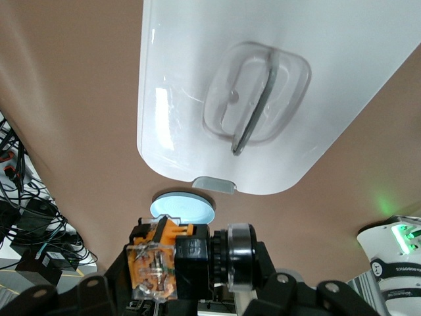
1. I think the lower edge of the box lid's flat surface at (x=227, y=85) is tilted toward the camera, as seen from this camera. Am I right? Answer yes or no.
No
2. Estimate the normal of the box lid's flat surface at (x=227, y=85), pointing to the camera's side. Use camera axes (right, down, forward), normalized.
[-0.04, 0.74, -0.67]
